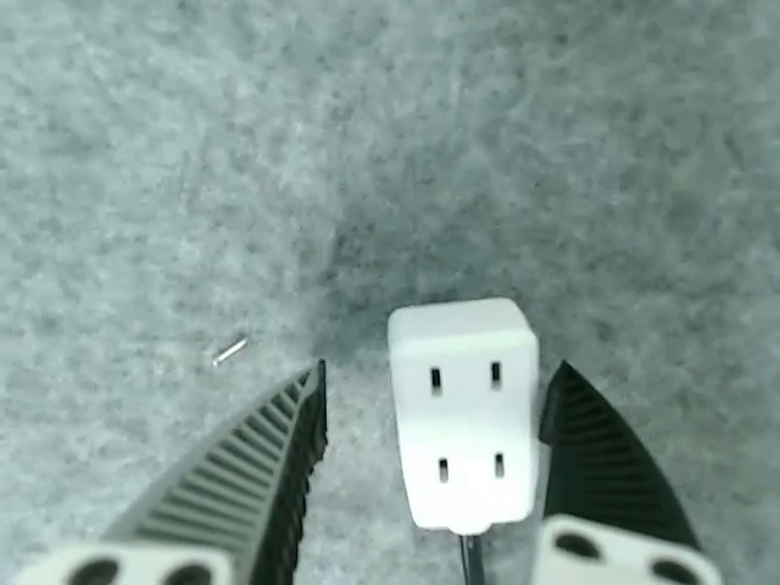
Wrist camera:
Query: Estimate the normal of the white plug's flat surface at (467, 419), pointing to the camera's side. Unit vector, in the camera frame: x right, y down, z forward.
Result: x=0.02, y=0.39, z=-0.92
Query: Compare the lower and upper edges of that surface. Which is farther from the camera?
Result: the lower edge
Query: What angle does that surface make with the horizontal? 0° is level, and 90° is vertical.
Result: 5°
